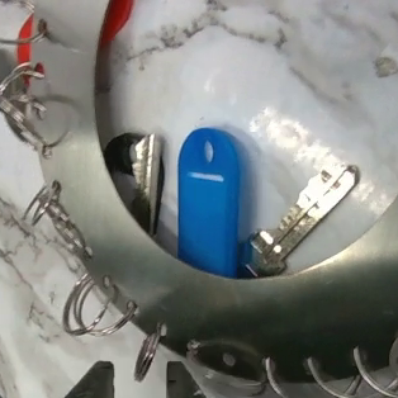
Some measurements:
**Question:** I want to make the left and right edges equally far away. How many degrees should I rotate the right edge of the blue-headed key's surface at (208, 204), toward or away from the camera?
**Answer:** turn it 36 degrees away from the camera

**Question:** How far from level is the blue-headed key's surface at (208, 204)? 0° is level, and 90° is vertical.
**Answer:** 6 degrees

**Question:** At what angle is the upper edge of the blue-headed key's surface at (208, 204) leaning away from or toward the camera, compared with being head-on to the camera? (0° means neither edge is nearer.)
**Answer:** 4 degrees toward

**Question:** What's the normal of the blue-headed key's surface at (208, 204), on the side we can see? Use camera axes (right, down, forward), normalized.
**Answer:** (-0.60, 0.05, -0.80)

